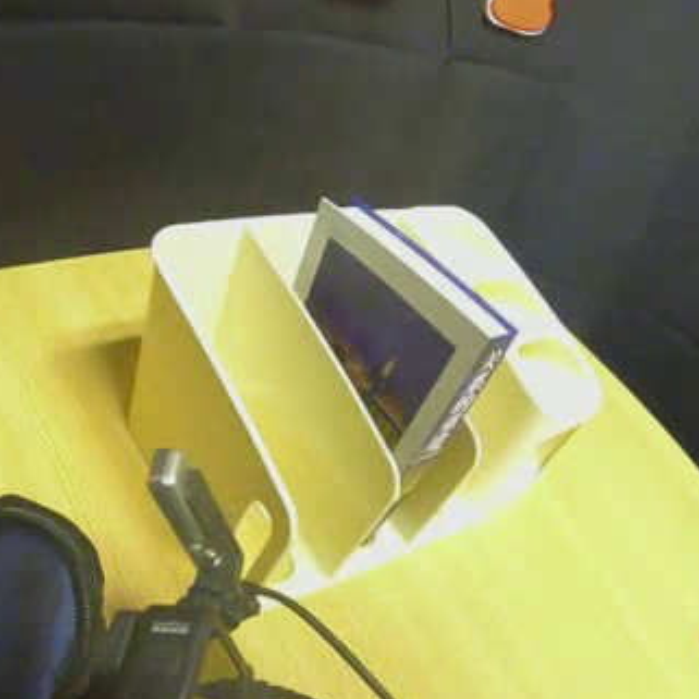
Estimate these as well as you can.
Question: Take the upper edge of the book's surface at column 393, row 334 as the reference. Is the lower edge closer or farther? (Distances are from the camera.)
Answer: farther

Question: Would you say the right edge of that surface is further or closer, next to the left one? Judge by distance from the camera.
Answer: closer

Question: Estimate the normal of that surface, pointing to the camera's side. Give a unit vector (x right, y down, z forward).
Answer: (-0.77, 0.13, -0.62)

